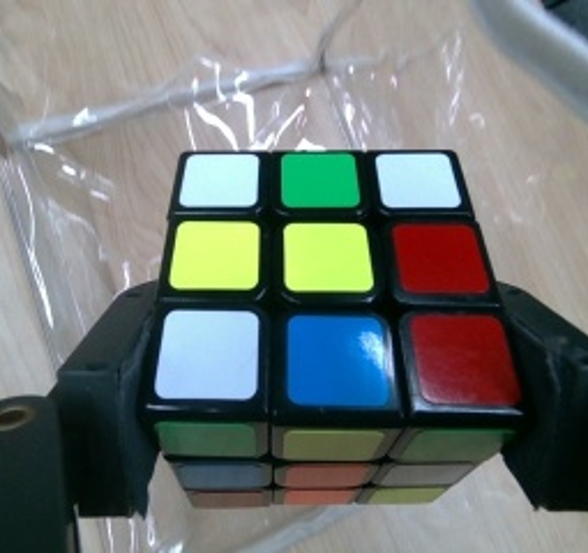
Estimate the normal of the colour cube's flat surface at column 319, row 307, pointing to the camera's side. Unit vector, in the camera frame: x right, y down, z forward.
x=0.04, y=-0.55, z=-0.84
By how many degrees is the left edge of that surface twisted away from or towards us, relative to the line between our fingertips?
0 degrees
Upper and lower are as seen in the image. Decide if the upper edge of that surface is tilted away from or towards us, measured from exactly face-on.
away
